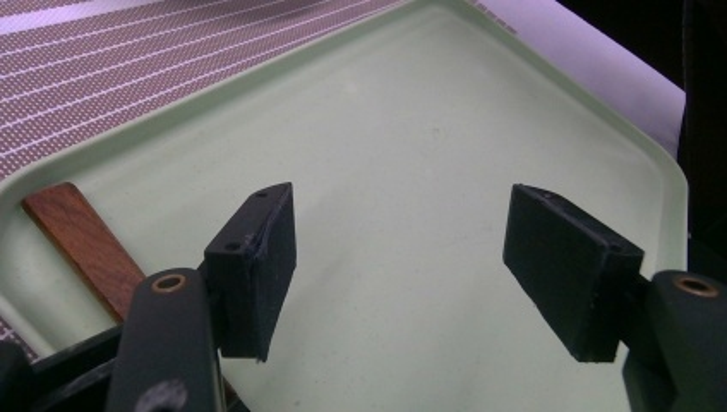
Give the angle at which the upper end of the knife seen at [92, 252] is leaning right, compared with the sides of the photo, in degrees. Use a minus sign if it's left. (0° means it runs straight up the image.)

-38

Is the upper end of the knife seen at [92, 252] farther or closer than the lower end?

farther

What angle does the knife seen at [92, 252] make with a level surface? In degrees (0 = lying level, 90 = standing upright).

0°

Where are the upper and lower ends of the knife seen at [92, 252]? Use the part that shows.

[43, 189] and [137, 310]

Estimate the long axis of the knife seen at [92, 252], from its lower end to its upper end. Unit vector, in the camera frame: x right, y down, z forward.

[-0.69, -0.70, 0.18]

